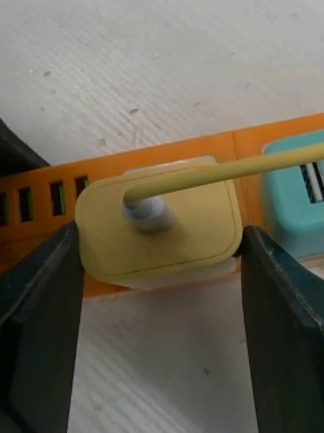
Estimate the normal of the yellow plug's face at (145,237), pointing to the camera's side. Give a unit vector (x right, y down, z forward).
(-0.17, -0.17, -0.97)
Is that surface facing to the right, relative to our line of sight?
No.
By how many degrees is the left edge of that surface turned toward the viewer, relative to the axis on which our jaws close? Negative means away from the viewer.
-9
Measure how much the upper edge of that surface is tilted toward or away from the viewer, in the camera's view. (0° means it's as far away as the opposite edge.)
Away by 8°.
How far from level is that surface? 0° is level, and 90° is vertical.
1°.
